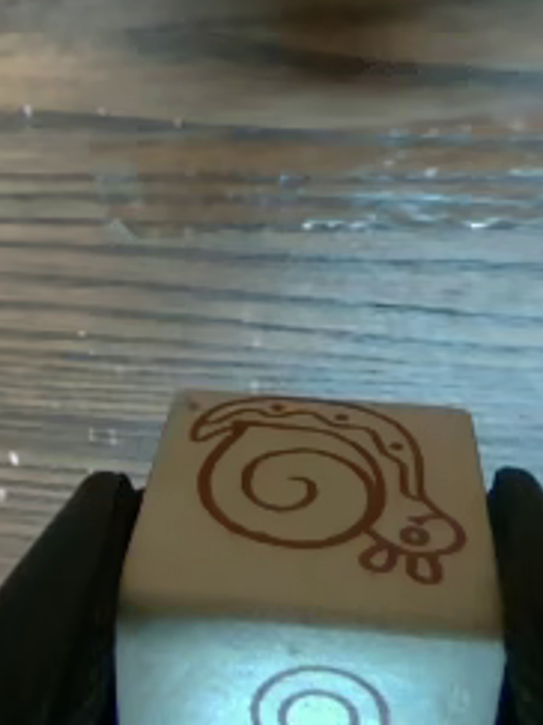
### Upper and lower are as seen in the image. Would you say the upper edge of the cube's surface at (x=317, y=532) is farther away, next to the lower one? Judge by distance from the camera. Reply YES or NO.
YES

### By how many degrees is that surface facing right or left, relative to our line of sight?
Right by 4°.

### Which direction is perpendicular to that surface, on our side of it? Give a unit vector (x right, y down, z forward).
x=0.03, y=-0.83, z=-0.55

